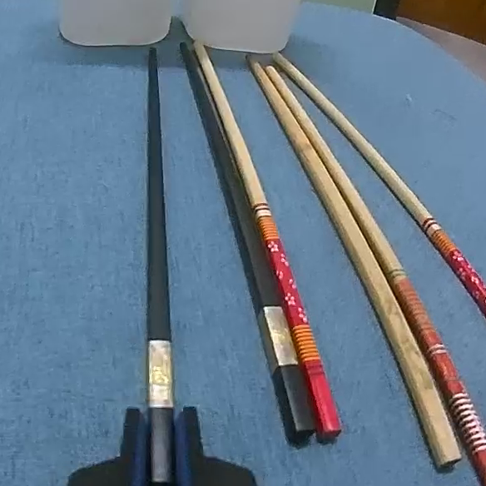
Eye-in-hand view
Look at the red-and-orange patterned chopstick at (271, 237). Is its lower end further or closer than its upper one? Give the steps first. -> Ends: lower (332, 438); upper (195, 42)
Axis, upper to lower (right, down, forward): [0.20, 0.71, -0.68]
Result: closer
